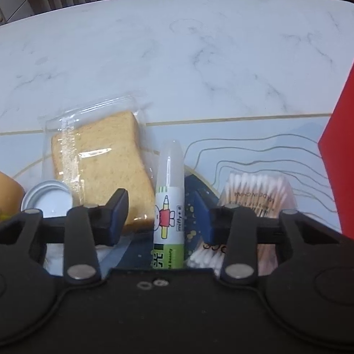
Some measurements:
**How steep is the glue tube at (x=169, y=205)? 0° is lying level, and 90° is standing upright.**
18 deg

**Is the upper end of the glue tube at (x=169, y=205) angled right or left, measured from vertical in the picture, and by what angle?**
right by 2 deg

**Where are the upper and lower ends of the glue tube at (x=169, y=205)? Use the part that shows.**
(x=171, y=140) and (x=167, y=269)

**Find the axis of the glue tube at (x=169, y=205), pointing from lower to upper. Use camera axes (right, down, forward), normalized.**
[0.02, -0.99, 0.16]

